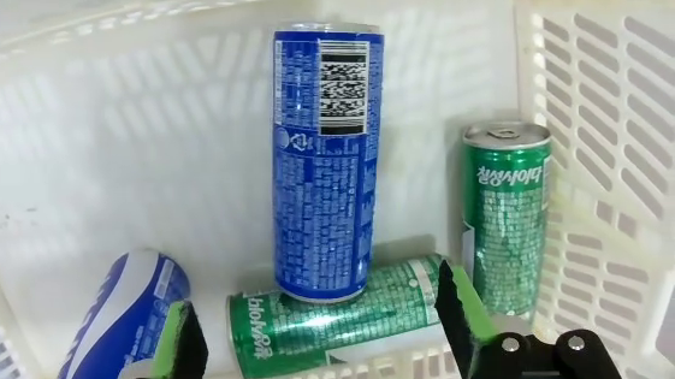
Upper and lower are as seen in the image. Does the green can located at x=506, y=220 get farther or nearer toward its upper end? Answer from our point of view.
nearer
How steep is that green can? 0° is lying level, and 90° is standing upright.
1°
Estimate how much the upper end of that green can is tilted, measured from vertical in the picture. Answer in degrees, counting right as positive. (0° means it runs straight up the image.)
0
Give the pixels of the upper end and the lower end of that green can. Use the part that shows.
x=501, y=121 and x=503, y=318
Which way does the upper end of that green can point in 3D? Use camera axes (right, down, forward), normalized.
(-0.17, -0.92, -0.35)
